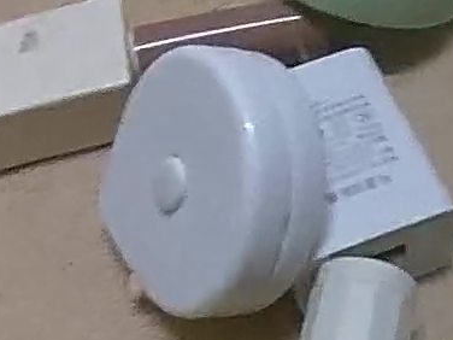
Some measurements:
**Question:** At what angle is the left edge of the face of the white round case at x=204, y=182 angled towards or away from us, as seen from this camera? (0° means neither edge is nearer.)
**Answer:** 50° away.

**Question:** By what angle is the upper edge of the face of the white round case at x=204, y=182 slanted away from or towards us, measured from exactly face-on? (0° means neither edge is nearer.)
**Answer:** 2° towards.

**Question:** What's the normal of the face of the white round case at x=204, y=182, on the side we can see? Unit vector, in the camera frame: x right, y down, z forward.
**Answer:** x=-0.75, y=0.01, z=-0.66

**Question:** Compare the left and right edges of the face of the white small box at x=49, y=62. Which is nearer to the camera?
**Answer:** Right.

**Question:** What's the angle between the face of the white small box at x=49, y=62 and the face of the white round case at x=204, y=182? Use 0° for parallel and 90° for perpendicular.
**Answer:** 51°.

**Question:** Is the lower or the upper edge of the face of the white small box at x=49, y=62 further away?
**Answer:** Upper.

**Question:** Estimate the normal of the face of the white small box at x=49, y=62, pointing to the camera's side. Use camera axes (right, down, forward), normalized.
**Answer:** x=-0.11, y=-0.54, z=-0.84

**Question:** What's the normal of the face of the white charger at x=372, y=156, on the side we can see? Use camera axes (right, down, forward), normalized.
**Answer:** x=-0.07, y=-0.56, z=-0.83

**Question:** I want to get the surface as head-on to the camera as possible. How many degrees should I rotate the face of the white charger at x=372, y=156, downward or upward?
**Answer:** Turn it 35° down.

